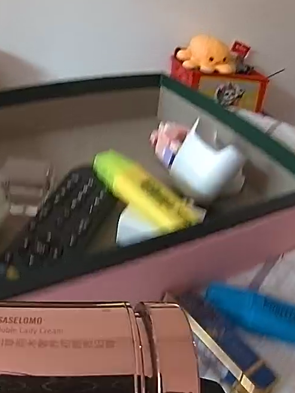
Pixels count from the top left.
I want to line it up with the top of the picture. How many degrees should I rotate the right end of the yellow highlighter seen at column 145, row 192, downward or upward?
turn it up by 38°
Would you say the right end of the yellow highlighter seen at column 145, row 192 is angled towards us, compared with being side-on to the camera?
yes
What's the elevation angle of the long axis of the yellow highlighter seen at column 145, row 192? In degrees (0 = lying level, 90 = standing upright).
4°
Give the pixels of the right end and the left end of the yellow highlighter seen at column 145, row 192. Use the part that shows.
column 193, row 231 and column 95, row 155
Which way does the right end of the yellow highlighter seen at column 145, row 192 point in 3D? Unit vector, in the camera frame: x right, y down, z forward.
[0.69, 0.53, -0.50]
